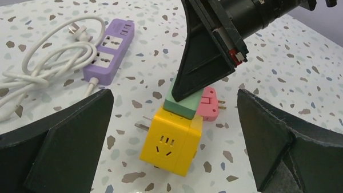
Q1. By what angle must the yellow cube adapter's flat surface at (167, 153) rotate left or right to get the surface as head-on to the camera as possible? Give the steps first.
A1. Normal (right, down, forward): (-0.16, 0.23, -0.96)
Result: turn it 11 degrees right

